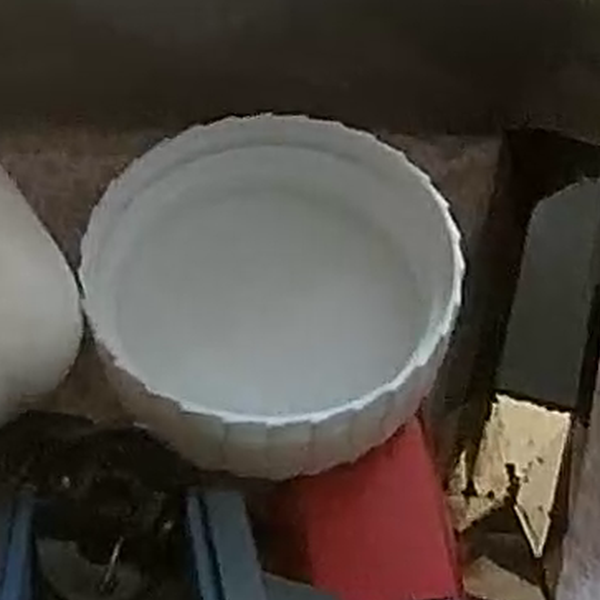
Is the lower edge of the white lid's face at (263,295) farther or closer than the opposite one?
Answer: closer
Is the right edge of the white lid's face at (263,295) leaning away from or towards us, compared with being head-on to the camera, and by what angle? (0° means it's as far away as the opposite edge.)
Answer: towards by 3°
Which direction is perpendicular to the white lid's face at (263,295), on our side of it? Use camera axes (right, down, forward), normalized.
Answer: [-0.01, -0.46, -0.89]
